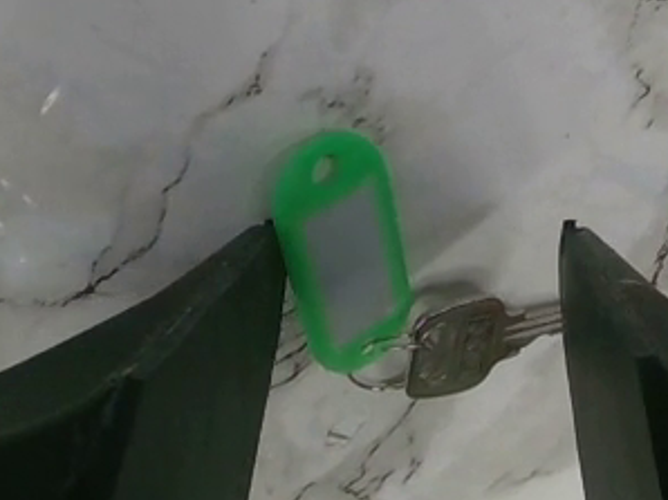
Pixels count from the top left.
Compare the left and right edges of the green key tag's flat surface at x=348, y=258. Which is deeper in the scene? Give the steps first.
Normal (right, down, forward): (0.36, 0.48, -0.80)
Result: The right edge

